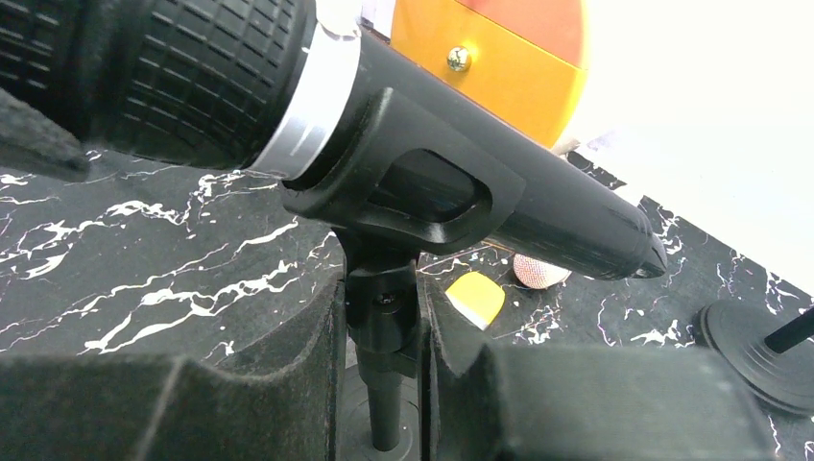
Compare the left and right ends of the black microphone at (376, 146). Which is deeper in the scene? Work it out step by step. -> Ends: left (0, 5); right (671, 257)
Axis, right to left (right, down, forward): [-0.78, -0.18, -0.60]
Result: Right.
